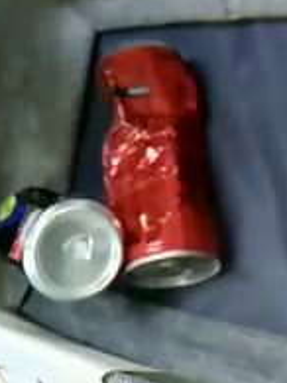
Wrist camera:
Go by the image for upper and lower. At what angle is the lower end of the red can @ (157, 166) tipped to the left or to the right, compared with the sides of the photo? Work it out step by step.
Ends: lower (171, 287); upper (139, 46)
Result: 8 degrees to the right
